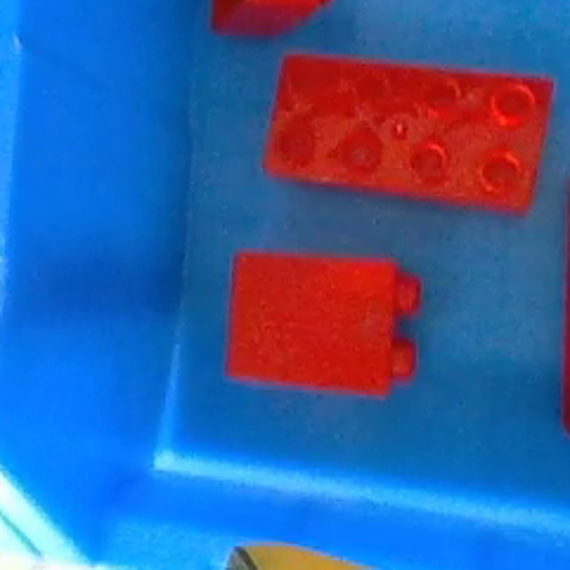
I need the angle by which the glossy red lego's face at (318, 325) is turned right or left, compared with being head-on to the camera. left by 7 degrees
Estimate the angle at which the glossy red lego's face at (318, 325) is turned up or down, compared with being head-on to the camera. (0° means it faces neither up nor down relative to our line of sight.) down by 2 degrees
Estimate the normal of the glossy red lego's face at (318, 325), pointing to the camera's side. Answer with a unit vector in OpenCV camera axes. (-0.16, 0.00, -0.99)
